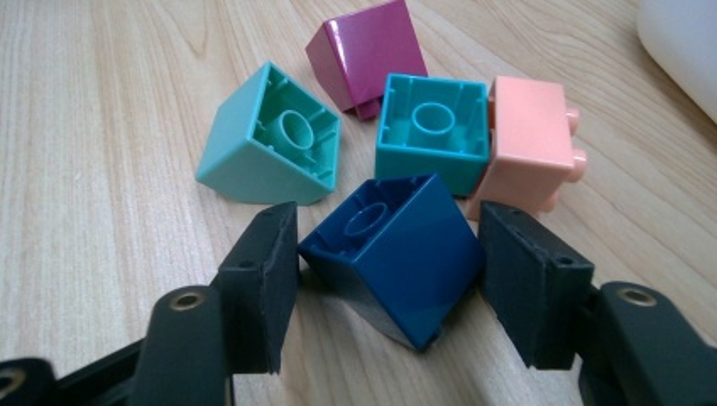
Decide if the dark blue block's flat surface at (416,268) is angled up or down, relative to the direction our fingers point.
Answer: Up.
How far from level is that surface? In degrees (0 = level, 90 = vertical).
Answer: 45°.
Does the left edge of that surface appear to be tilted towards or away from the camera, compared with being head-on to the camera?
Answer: Towards.
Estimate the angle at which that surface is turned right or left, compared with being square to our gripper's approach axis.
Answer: 33° right.
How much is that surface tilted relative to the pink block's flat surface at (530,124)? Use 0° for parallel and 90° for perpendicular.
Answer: 44°.
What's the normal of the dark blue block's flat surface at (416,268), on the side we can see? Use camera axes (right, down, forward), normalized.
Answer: x=0.54, y=0.02, z=-0.84
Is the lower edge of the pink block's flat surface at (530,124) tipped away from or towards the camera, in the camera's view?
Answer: Towards.
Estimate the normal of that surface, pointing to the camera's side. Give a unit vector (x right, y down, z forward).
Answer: x=-0.02, y=-0.49, z=-0.87
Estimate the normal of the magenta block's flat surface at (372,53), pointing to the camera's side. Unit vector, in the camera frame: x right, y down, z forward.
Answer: x=0.32, y=0.12, z=-0.94
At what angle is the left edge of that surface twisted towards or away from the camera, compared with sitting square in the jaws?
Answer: 18° towards.
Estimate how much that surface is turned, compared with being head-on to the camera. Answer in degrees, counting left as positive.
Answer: -21
